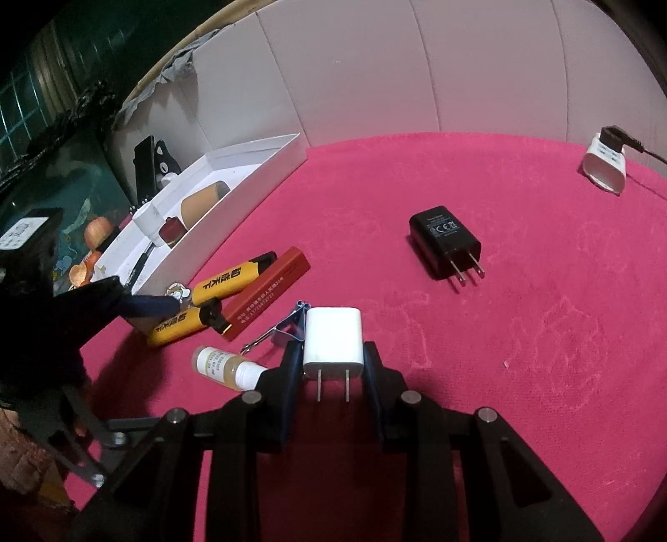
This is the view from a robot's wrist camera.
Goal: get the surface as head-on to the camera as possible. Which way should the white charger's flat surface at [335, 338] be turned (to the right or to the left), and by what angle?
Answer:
Turn it 2° right
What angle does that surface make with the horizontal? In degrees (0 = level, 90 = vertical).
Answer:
15°
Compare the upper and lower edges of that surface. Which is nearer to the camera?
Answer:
Lower
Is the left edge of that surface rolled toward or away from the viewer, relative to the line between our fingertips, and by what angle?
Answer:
3° away
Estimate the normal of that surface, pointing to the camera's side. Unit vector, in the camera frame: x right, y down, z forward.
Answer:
[-0.04, -0.71, -0.70]
